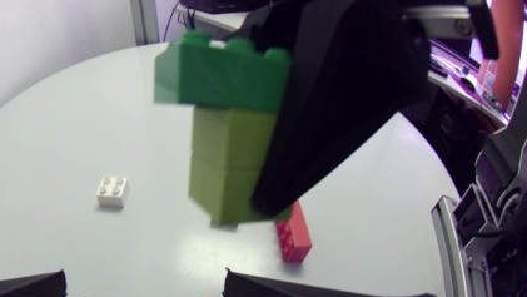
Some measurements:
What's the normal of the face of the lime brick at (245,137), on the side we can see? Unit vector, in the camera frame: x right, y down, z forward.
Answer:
(0.54, 0.17, -0.82)
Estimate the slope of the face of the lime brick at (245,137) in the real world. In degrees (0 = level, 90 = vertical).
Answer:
63 deg
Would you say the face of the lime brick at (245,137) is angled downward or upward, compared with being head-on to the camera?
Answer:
down
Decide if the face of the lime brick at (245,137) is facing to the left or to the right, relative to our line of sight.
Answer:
right
